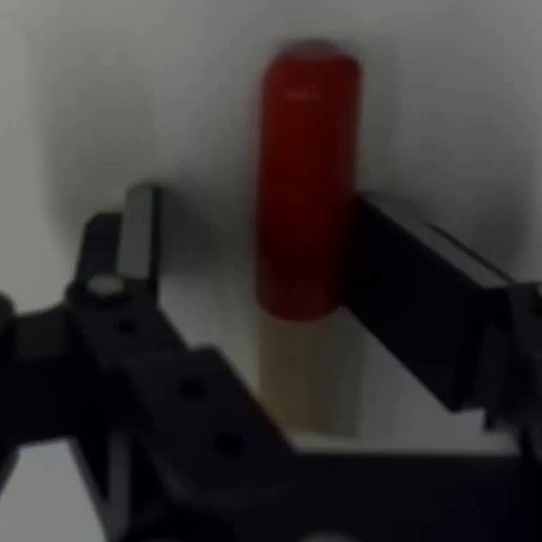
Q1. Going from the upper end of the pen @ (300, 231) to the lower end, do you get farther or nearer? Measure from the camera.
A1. farther

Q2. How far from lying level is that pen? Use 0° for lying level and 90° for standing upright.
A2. 1 degree

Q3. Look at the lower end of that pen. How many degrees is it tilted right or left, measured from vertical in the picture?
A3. left by 4 degrees

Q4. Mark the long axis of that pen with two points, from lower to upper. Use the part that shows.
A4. (285, 428) and (314, 41)

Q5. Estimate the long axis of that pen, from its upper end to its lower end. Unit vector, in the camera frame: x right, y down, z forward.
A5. x=-0.06, y=0.85, z=0.52

